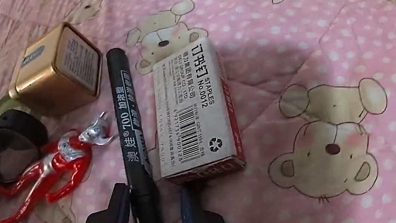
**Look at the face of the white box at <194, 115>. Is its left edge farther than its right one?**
yes

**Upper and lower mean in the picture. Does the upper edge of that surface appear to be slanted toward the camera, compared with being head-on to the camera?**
no

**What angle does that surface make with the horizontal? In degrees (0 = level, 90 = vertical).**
6 degrees

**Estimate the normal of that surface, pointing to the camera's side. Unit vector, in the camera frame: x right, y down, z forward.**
(-0.42, -0.39, -0.82)

